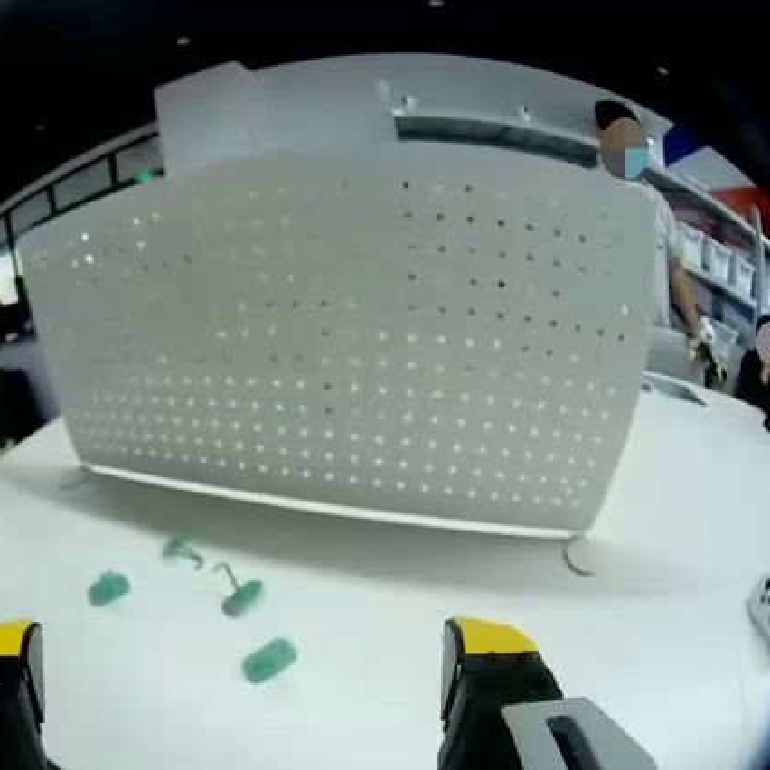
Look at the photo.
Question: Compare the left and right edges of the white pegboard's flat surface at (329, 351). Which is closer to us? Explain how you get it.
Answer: Normal (right, down, forward): [-0.07, 0.37, -0.93]
Result: Right.

